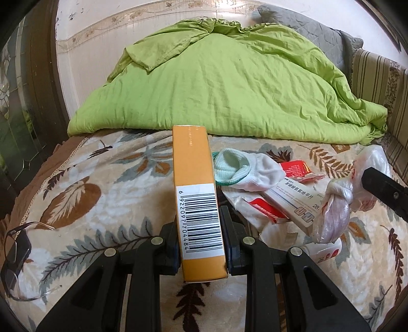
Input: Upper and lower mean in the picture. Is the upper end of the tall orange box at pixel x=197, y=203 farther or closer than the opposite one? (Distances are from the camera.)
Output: farther
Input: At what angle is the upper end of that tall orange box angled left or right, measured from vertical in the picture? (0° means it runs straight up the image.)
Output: left by 6 degrees
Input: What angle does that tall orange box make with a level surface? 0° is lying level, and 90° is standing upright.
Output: 24 degrees
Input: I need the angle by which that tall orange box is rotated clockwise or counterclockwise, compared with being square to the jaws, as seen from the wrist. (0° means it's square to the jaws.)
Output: counterclockwise by 8 degrees
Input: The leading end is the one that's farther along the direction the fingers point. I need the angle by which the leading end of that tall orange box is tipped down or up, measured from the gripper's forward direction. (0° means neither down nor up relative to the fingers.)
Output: up by 48 degrees
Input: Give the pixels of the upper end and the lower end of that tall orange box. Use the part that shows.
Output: x=189, y=123 and x=206, y=281
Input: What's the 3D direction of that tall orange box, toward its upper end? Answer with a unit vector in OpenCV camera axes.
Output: (-0.11, -0.88, 0.46)
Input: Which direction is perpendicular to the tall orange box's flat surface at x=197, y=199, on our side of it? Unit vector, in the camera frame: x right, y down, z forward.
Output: (0.06, -0.47, -0.88)
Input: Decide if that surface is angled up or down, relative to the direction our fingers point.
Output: up
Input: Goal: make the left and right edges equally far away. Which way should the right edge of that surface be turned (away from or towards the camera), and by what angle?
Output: turn it towards the camera by 2 degrees
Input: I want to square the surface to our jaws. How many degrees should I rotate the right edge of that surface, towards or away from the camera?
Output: turn it towards the camera by 3 degrees
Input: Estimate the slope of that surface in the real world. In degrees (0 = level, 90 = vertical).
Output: 24 degrees
